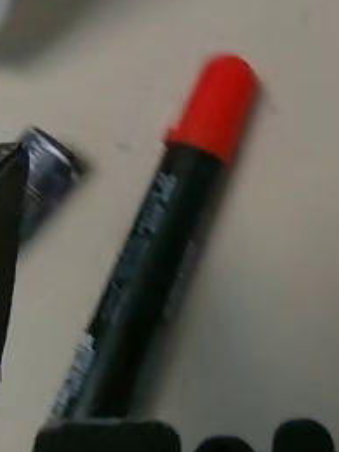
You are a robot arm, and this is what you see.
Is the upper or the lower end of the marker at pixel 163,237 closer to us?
lower
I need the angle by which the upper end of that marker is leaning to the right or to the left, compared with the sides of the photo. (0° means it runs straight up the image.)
right by 23 degrees
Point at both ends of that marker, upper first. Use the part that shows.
240,58 and 80,430
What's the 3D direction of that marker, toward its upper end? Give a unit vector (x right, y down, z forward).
x=0.38, y=-0.89, z=0.25
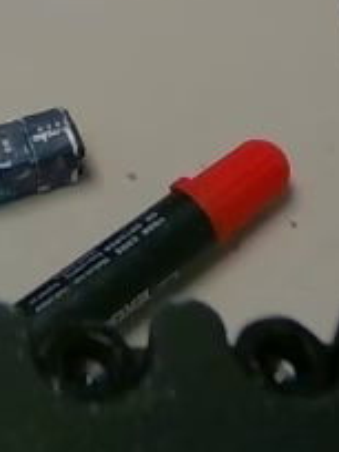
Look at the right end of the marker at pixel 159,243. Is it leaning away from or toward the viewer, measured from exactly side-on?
away
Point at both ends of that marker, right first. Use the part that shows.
284,153 and 32,333
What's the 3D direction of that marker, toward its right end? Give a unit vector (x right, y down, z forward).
x=0.75, y=-0.52, z=0.41
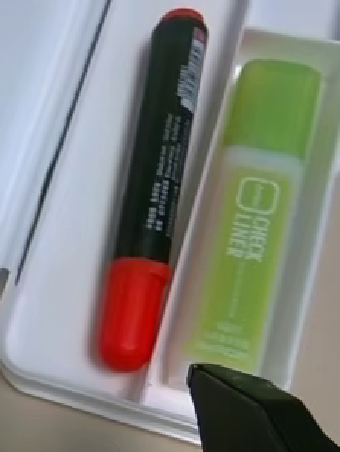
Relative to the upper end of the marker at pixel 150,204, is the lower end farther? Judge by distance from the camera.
nope
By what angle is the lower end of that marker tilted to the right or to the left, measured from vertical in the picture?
left by 10 degrees
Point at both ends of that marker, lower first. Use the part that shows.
122,372 and 184,8
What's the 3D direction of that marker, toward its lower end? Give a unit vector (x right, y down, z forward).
x=-0.11, y=0.88, z=-0.47
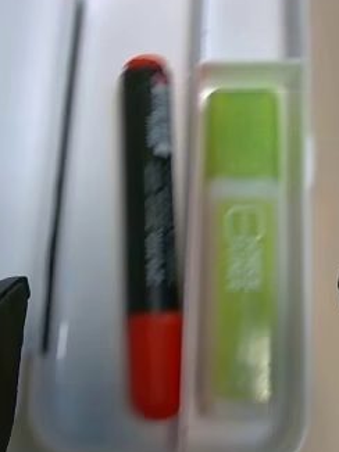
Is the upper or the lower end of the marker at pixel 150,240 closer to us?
lower
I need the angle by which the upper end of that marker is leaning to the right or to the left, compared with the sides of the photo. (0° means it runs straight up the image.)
left by 3 degrees
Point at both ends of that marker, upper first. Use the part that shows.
141,56 and 159,419
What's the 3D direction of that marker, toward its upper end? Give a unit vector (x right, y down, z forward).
x=-0.06, y=-0.95, z=0.31
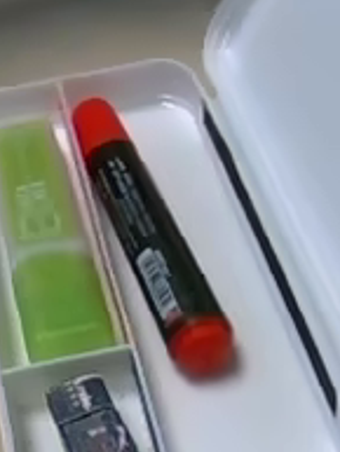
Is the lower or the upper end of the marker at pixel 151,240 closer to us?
lower
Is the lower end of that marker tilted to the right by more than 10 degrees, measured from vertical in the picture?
yep
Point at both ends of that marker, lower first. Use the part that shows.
216,374 and 84,101
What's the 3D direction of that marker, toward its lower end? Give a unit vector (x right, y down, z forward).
x=0.32, y=0.61, z=-0.73
